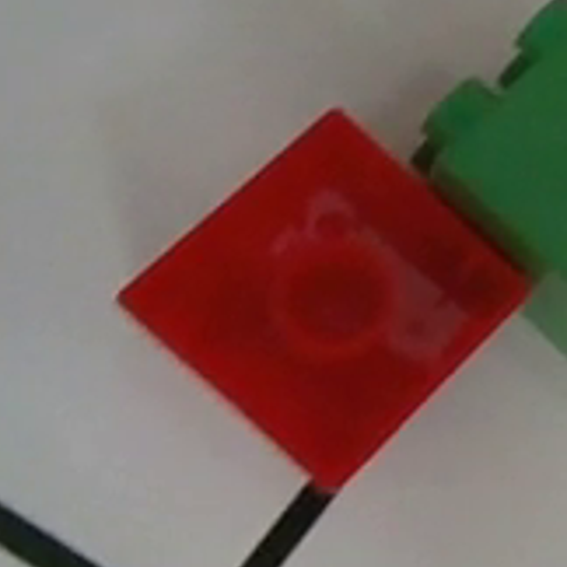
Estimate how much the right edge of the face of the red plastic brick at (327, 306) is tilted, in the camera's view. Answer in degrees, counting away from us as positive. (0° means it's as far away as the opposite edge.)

4

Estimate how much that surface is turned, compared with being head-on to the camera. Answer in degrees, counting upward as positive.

4

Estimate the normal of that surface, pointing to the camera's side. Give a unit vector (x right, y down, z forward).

x=0.04, y=-0.08, z=-1.00

